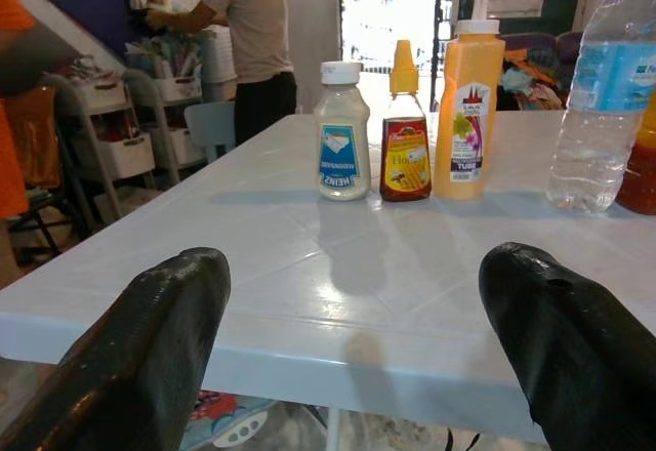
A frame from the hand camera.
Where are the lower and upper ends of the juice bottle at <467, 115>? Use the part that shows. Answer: <457, 199> and <478, 20>
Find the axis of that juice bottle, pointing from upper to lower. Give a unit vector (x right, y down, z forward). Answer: [0.02, 0.93, 0.38]
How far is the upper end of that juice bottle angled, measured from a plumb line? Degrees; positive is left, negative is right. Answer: -1
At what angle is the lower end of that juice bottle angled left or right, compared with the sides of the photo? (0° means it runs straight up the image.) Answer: 7 deg left
